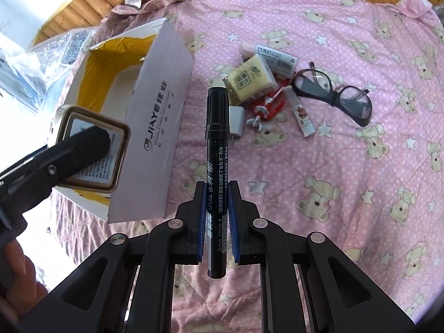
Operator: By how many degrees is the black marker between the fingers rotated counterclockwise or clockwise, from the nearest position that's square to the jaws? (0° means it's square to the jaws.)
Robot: 0°
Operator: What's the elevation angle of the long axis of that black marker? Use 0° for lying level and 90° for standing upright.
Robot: 12°
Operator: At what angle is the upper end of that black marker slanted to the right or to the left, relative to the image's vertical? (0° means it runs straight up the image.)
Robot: 0°
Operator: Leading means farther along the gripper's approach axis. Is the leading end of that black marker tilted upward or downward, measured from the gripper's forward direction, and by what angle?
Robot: 70° up
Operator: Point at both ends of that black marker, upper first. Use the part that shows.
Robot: (216,87) and (217,278)
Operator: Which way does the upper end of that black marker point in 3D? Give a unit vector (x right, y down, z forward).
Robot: [-0.01, -1.00, -0.06]
